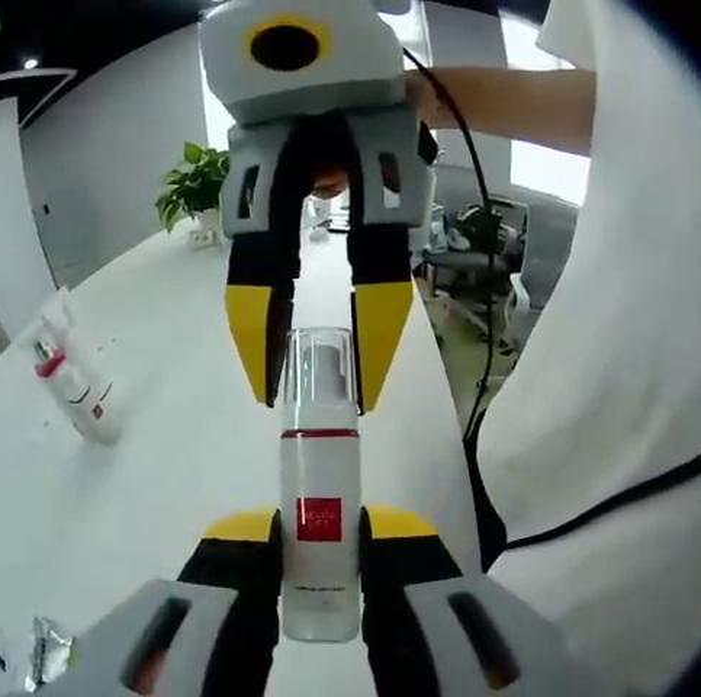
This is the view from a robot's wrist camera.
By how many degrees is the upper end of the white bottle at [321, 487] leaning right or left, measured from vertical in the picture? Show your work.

Ends: upper [321, 329]; lower [319, 642]
Result: 0 degrees.

